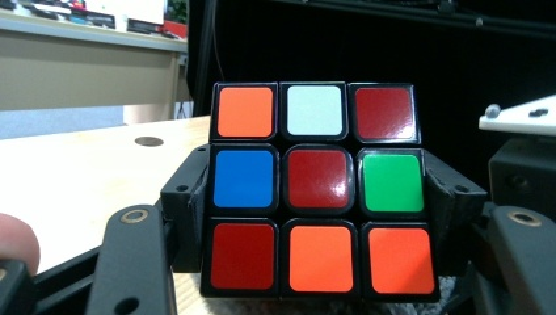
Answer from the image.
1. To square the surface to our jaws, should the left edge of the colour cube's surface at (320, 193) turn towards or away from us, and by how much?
Turn it 2° towards us.
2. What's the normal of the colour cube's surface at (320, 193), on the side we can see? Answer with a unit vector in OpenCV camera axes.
[-0.04, -0.23, -0.97]
